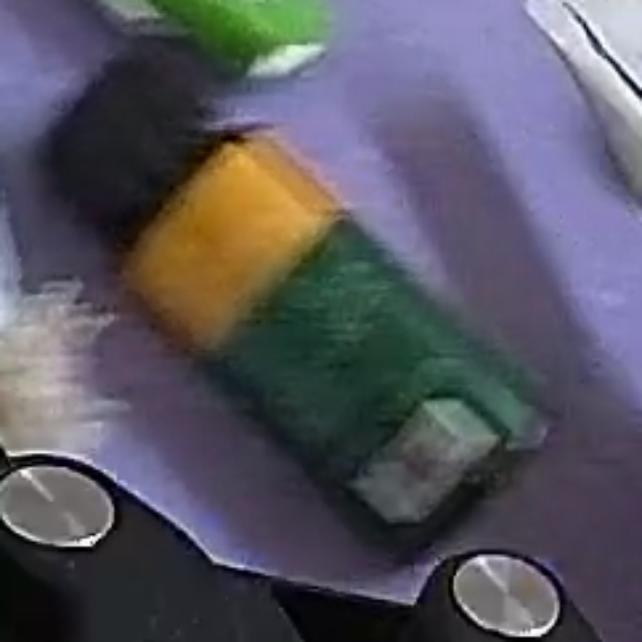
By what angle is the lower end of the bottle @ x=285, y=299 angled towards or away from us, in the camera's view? 7° towards
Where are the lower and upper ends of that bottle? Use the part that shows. x=479, y=508 and x=81, y=93
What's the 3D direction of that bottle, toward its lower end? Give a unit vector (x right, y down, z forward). x=0.71, y=0.70, z=-0.10
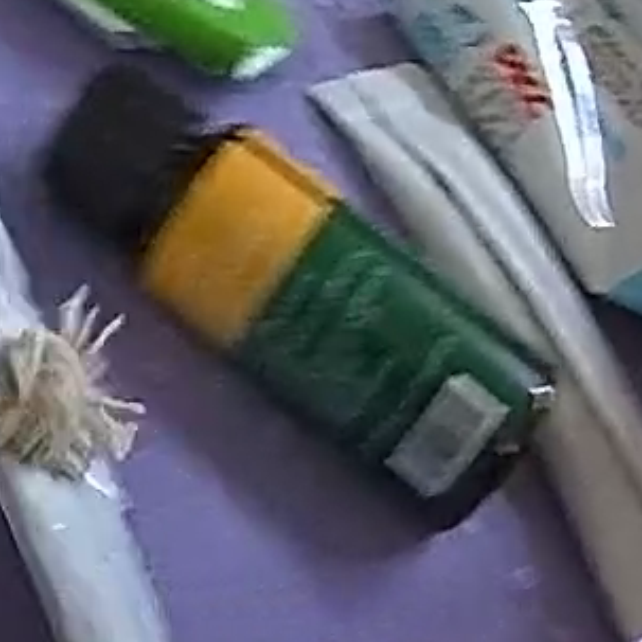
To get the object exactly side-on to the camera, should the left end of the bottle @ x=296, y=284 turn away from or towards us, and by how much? turn it 5° towards us
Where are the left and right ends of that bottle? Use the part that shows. x=72, y=106 and x=508, y=469
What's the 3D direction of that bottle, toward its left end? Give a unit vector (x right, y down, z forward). x=-0.78, y=-0.62, z=0.06
